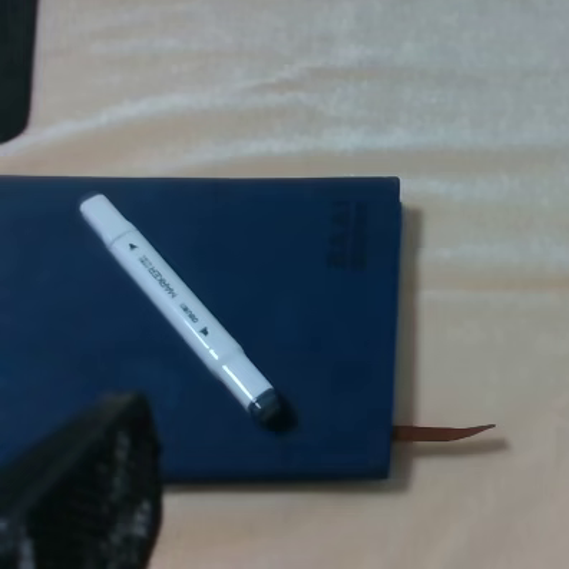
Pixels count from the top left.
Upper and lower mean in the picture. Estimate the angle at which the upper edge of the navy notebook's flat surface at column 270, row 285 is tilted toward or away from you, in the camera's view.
away by 33 degrees
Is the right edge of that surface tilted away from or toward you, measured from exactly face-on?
toward
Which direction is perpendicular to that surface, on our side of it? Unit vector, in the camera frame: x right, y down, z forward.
[-0.17, -0.53, -0.83]
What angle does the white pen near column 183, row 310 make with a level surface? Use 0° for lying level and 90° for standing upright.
1 degree
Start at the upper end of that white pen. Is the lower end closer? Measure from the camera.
yes
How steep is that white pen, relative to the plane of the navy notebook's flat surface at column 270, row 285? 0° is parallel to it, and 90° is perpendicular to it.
0 degrees
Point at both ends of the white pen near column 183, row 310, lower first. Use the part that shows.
column 274, row 418 and column 87, row 198
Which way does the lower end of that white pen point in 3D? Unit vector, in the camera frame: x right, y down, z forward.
[0.58, 0.63, -0.52]
